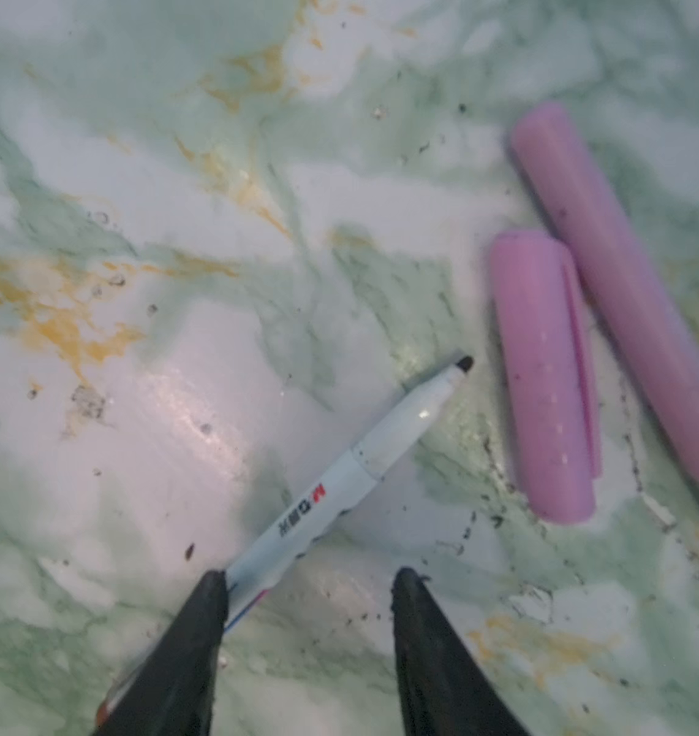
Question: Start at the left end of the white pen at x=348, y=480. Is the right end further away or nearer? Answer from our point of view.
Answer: Nearer.

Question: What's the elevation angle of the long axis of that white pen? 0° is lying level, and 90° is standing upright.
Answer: 2°.

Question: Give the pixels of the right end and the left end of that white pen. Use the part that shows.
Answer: x=471, y=358 and x=214, y=613

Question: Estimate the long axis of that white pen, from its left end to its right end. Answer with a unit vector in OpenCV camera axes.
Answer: x=0.71, y=-0.70, z=-0.09

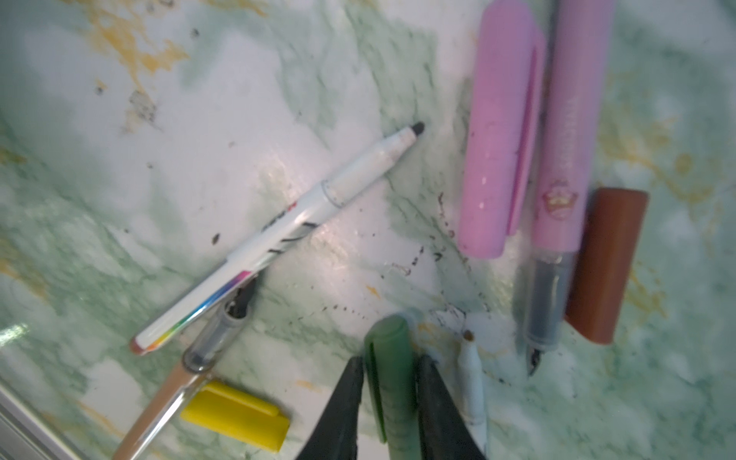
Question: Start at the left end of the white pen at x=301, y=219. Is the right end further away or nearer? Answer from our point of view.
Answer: Nearer.

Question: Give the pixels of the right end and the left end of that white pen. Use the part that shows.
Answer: x=423, y=123 and x=133, y=352

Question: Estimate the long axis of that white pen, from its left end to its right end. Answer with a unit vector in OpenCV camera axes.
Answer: x=0.79, y=-0.54, z=-0.27

